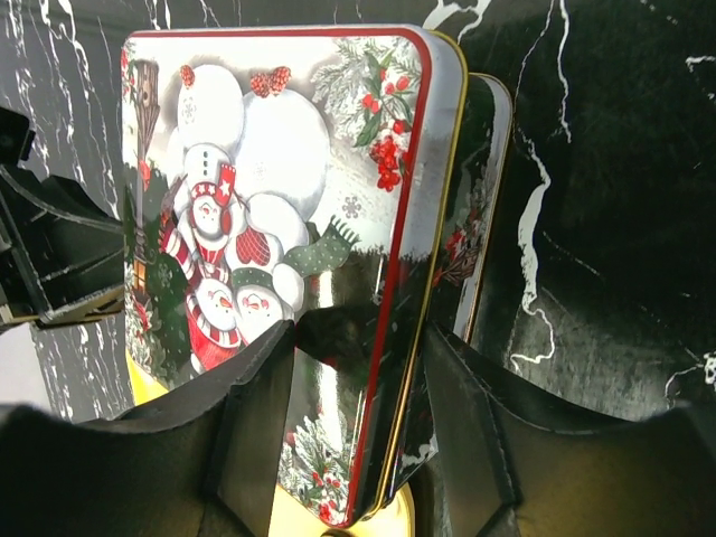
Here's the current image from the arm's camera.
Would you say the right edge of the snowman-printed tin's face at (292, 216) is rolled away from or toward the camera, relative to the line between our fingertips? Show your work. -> Normal (right, down, forward): x=-0.62, y=0.14, z=-0.77
Line between the fingertips: x=1.00, y=-0.01, z=-0.01
Result: Toward the camera
